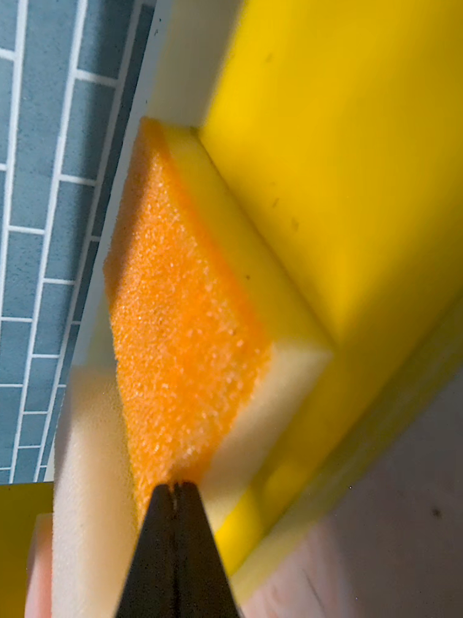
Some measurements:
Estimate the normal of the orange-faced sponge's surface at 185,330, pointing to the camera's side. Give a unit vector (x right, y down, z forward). (-0.83, -0.06, -0.55)
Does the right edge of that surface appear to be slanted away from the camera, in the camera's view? No
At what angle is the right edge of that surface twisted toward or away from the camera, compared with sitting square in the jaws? Toward by 65°
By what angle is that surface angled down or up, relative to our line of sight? Up by 6°
